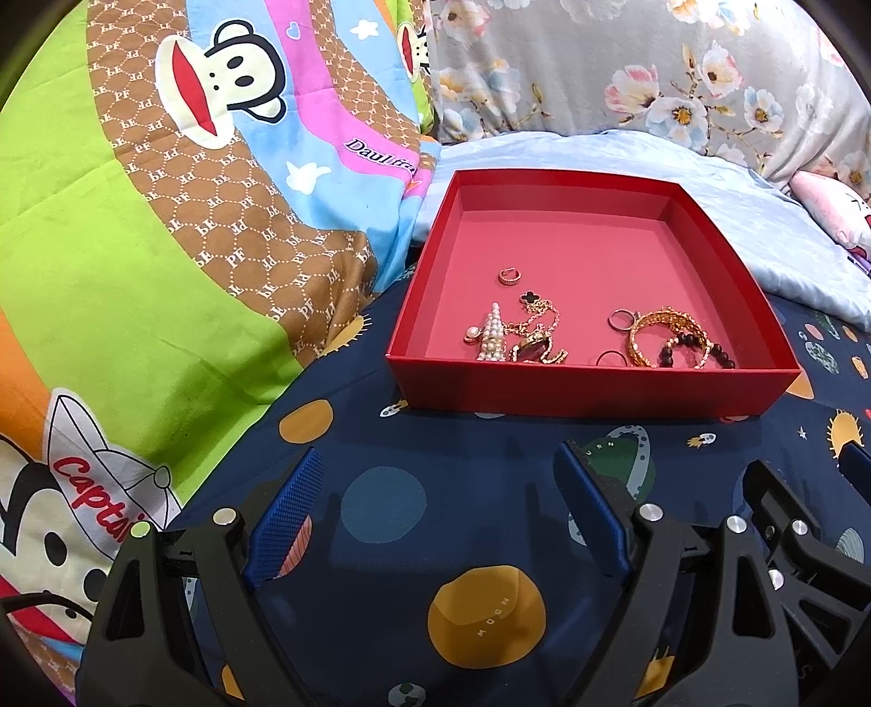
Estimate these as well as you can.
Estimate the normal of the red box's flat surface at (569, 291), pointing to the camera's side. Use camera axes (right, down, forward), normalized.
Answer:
x=-0.17, y=-0.63, z=-0.76
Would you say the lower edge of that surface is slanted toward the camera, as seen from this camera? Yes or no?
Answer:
yes
